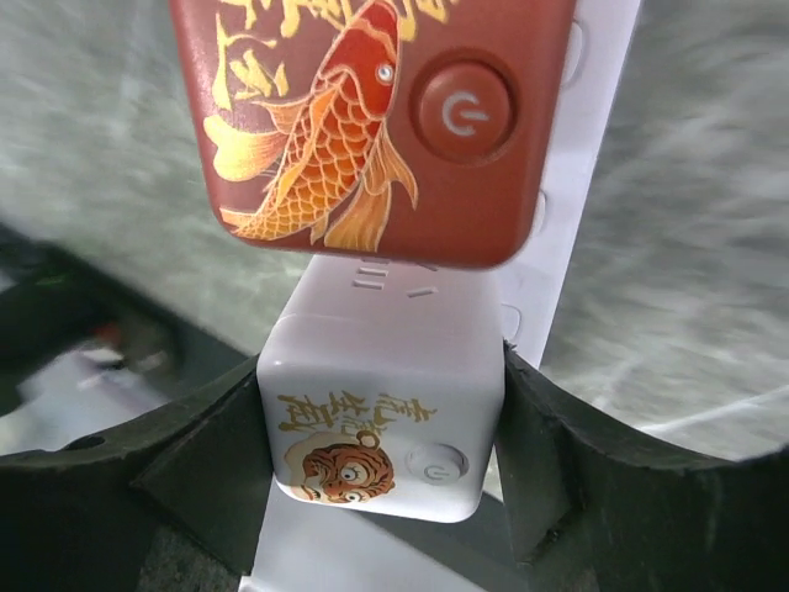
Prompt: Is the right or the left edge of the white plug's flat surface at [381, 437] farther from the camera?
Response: The left edge.

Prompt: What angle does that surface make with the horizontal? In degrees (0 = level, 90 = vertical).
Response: 19°.

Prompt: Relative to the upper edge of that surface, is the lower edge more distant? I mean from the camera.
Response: Yes.

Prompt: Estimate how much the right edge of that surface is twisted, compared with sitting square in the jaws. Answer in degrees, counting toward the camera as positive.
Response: 6

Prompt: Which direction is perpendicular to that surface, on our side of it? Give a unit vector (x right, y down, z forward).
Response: [-0.12, 0.50, -0.86]

